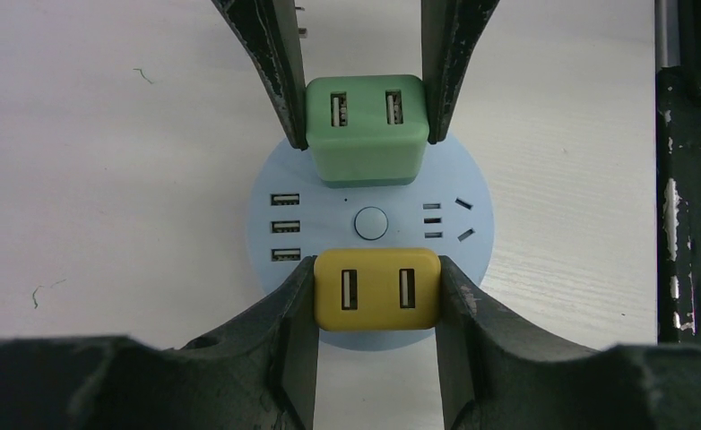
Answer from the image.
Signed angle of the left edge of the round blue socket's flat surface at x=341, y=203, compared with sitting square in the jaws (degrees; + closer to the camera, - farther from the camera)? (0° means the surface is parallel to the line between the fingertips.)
-2
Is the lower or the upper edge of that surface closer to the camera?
The lower edge.
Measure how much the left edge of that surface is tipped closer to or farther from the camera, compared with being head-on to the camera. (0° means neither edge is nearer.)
Farther from the camera by 8 degrees.
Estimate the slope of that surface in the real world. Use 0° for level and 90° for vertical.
3 degrees.
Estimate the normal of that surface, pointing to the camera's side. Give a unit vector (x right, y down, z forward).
(-0.11, -0.29, -0.95)
